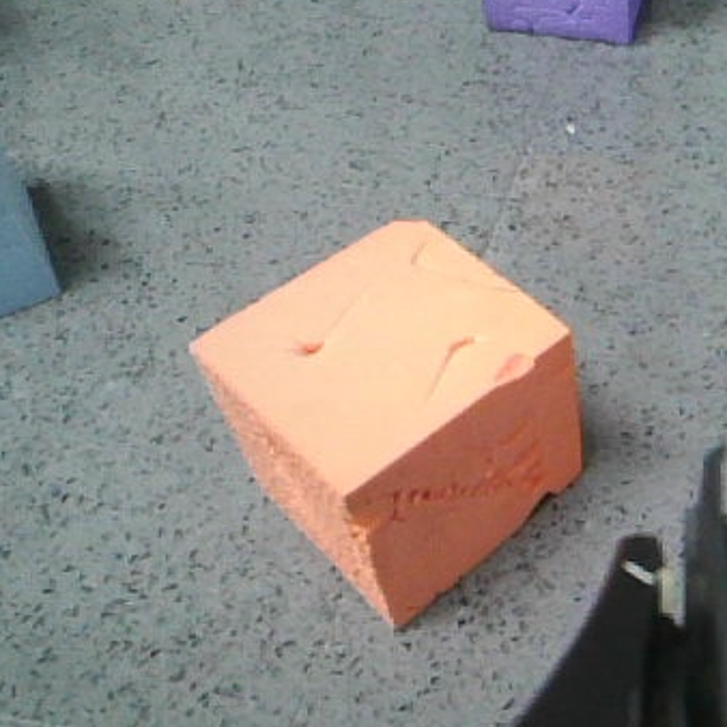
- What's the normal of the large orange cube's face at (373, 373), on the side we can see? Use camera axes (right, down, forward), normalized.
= (-0.19, -0.64, -0.75)
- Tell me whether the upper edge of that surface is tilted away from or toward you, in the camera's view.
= Away from me.
